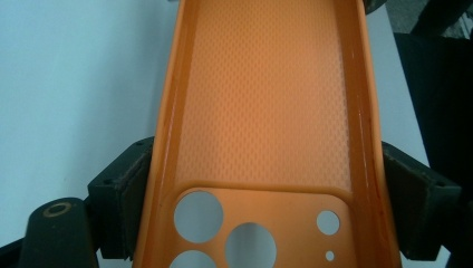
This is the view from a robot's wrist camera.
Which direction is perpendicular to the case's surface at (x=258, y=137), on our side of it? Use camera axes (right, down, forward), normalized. [-0.02, -0.33, -0.94]
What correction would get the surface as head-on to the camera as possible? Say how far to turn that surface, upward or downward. Turn it 18° down
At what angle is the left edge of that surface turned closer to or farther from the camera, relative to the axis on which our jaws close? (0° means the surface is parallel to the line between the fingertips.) 1° farther
